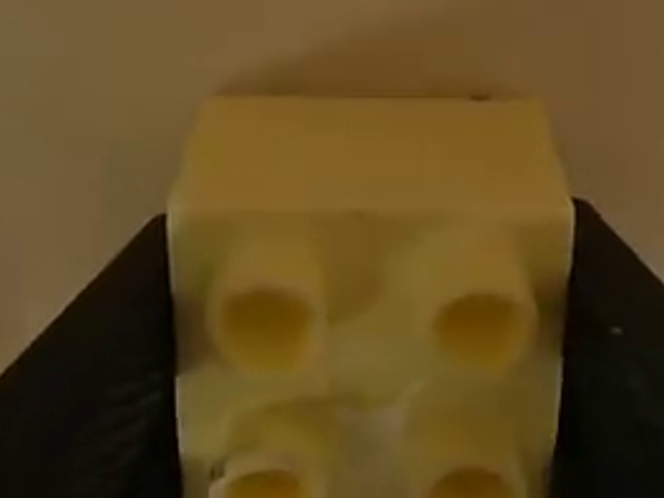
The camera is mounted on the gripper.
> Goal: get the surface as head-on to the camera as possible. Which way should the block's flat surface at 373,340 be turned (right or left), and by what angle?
0 degrees
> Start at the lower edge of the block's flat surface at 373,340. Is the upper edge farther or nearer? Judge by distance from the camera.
nearer
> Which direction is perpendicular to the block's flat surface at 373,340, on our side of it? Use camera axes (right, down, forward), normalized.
x=-0.03, y=0.48, z=-0.88
